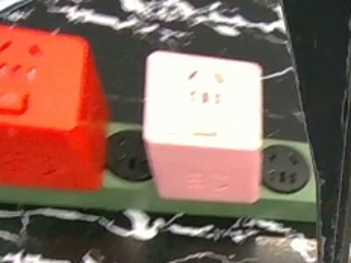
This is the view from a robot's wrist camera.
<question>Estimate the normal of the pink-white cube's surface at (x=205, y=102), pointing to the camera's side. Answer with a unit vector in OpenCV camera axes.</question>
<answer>[-0.07, -0.58, -0.81]</answer>
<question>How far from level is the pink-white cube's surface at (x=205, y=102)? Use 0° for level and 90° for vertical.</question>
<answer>0°</answer>
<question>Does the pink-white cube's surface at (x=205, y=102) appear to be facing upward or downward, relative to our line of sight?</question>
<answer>up</answer>
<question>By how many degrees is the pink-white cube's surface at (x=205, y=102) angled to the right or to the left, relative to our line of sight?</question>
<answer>left by 2°</answer>
